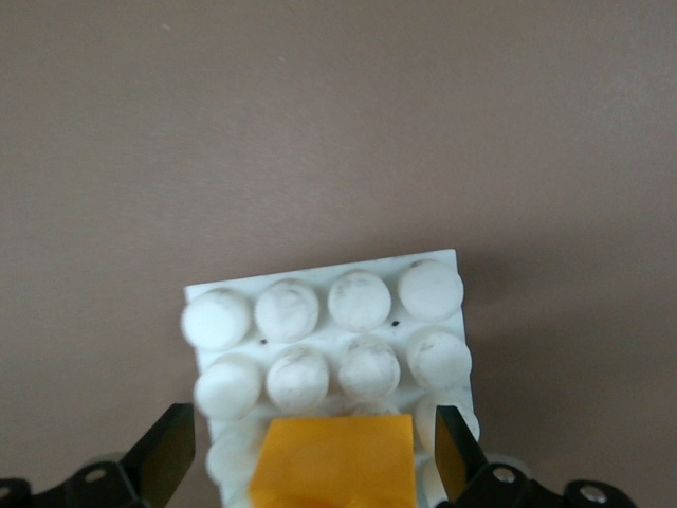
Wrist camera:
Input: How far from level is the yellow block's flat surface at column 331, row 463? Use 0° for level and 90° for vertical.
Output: 75 deg
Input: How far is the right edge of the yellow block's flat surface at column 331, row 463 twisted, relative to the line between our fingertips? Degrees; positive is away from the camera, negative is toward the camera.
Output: -4
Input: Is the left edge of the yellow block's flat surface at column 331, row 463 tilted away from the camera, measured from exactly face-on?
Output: Yes
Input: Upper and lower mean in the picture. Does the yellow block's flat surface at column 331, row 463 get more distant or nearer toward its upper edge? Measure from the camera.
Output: More distant
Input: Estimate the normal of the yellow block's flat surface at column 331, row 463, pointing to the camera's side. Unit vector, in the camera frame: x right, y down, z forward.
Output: x=-0.09, y=-0.94, z=-0.33
